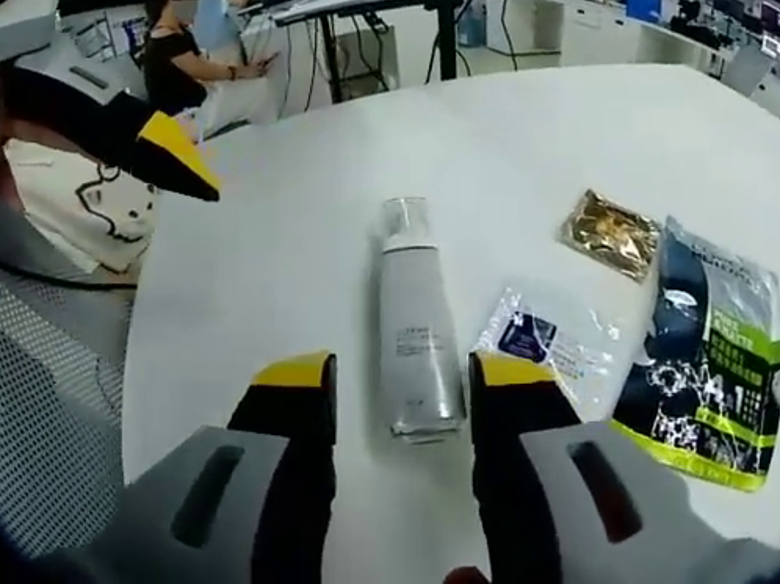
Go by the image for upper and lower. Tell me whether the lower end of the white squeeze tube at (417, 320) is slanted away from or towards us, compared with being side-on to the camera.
towards
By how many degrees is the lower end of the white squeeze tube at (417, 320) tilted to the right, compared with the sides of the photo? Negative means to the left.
6
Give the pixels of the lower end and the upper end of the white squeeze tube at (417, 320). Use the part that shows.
(428, 441) and (405, 198)
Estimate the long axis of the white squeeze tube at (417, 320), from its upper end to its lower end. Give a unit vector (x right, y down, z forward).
(0.03, 0.81, -0.59)
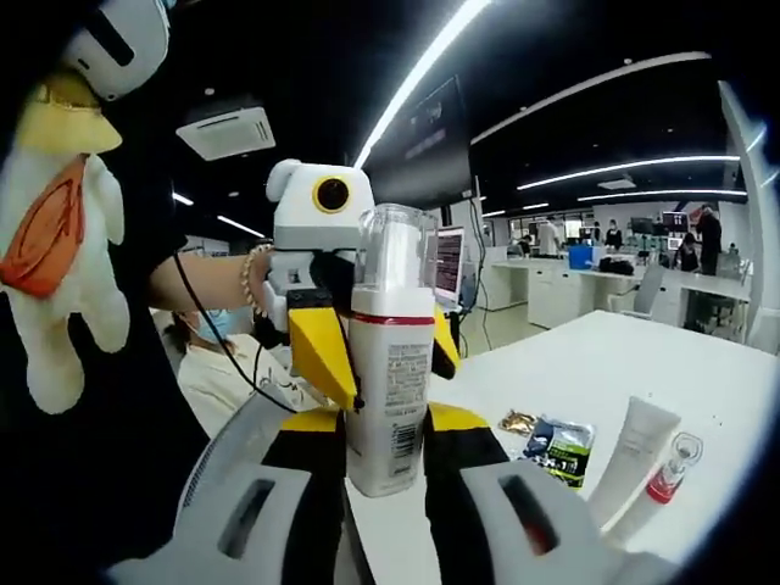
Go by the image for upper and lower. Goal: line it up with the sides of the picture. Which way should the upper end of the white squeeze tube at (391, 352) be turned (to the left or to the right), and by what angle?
turn it 3° left
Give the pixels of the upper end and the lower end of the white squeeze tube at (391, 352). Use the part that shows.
(397, 204) and (384, 497)
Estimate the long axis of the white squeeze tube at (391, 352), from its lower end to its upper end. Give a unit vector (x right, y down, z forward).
(0.04, -1.00, 0.05)
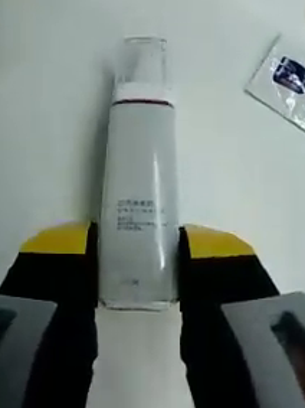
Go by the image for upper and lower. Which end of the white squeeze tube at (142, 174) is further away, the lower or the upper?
upper
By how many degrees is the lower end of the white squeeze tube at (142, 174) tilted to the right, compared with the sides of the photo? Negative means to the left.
-3
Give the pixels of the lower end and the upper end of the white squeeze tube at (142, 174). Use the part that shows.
(135, 309) and (148, 37)
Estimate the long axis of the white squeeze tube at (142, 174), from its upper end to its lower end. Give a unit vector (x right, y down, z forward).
(-0.03, 0.95, -0.30)
